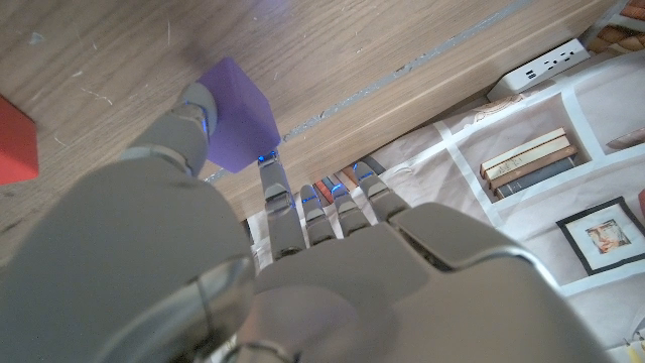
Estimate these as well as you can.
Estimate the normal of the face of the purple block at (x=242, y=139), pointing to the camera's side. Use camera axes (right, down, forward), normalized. (0.33, 0.73, -0.59)
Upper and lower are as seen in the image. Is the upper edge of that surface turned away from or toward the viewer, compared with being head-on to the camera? Toward
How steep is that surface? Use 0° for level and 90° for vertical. 21 degrees
